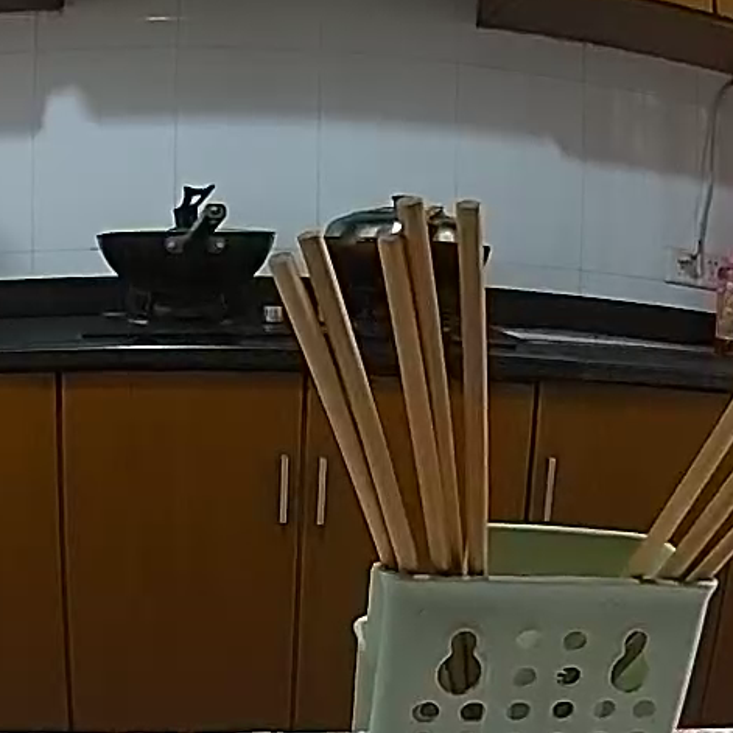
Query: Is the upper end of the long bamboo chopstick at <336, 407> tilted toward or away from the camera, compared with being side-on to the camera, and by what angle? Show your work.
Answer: Ends: upper <280, 253>; lower <390, 563>
Axis, lower to upper (right, down, forward): x=-0.26, y=-0.83, z=-0.49
Result: 32 degrees toward
